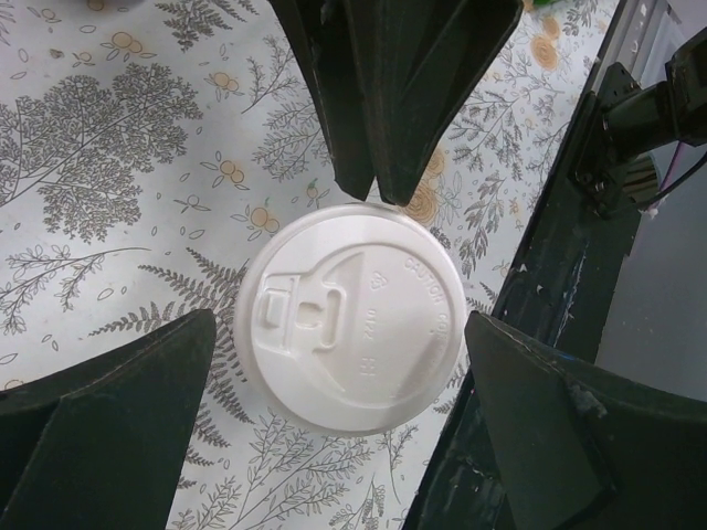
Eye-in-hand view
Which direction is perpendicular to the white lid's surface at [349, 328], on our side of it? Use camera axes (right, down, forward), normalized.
[0.22, -0.15, -0.97]
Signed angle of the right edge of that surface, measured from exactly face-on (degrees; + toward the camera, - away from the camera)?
-12
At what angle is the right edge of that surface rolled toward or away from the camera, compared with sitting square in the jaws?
12 degrees away from the camera.
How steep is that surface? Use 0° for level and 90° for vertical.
16 degrees.
